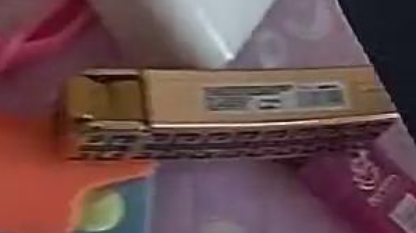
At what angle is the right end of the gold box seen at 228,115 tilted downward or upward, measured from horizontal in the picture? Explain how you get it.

Ends: right 397,103; left 58,115
Result: 2° up

